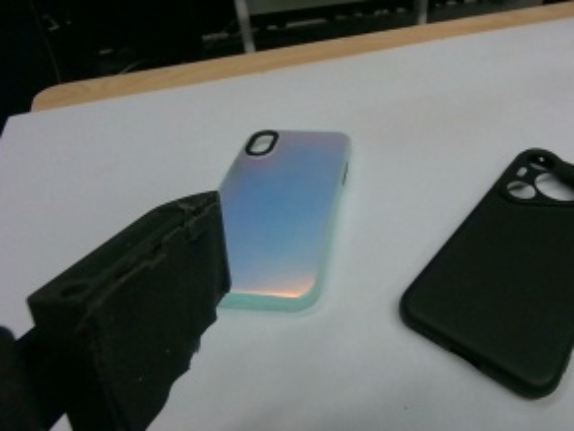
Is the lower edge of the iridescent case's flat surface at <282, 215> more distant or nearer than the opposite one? Nearer
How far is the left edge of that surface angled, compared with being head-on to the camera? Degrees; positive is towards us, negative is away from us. -12
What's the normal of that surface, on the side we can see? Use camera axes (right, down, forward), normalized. [-0.14, -0.70, -0.70]
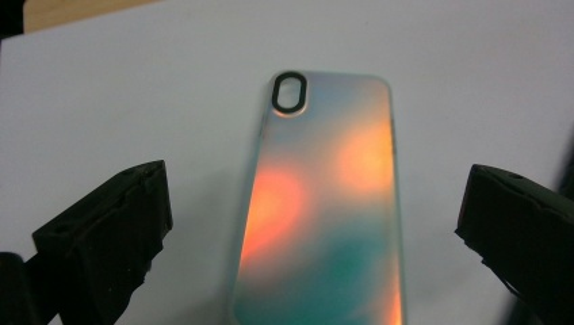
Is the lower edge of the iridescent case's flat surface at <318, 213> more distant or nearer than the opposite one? Nearer
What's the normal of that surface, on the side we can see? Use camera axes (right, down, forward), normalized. [0.00, -0.47, -0.88]
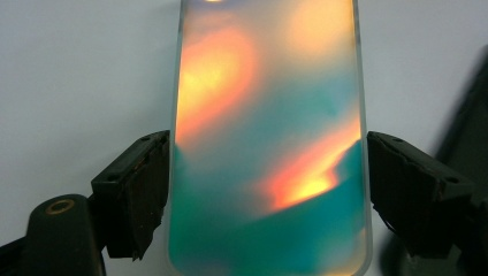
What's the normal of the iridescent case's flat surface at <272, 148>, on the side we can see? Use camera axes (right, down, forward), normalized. [0.00, -0.13, -0.99]
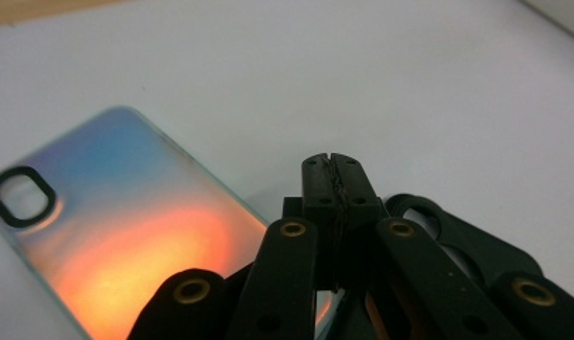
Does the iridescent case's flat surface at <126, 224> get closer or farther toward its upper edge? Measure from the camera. Farther
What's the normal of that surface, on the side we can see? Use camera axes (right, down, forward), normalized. [0.08, -0.52, -0.85]
